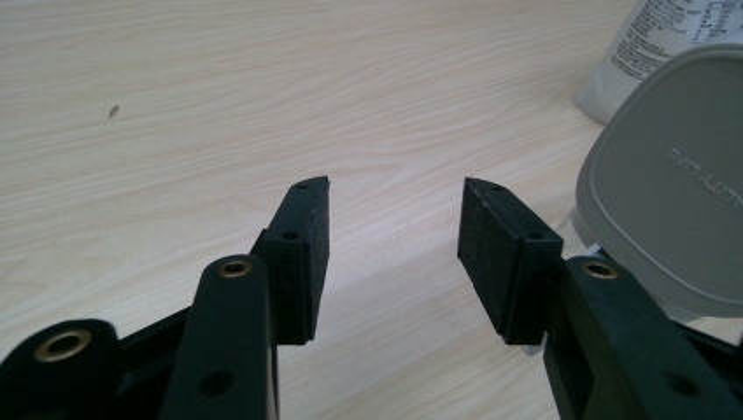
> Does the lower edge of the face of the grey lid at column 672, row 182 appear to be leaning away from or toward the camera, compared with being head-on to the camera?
Away
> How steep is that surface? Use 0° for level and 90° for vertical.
88°
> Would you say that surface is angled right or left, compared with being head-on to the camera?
Left
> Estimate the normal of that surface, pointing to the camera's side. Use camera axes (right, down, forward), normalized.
[-0.87, 0.35, -0.34]
